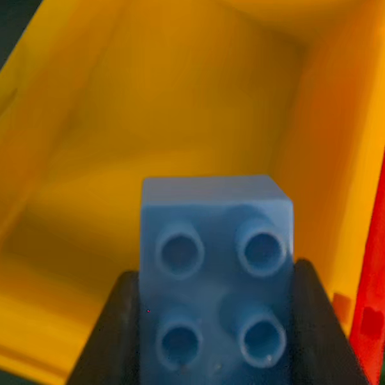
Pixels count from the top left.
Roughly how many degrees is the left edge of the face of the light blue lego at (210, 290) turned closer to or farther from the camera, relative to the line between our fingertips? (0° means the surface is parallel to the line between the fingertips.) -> closer to the camera by 1 degree
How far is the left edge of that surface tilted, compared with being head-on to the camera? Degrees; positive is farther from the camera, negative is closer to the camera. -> -2
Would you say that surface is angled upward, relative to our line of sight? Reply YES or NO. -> NO
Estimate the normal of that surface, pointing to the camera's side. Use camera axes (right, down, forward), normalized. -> x=0.00, y=0.21, z=-0.98
